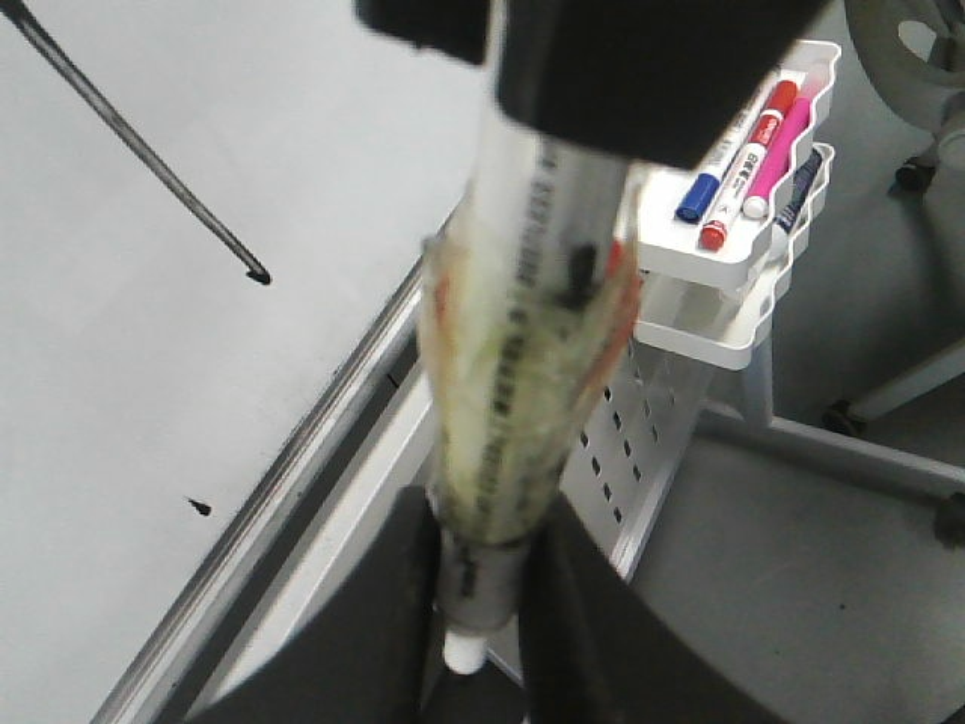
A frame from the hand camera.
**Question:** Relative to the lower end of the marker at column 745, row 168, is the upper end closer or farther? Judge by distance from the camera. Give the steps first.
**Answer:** Ends: upper column 788, row 81; lower column 705, row 249
Axis, lower to upper (right, down, forward): [0.48, -0.79, 0.39]
Result: farther

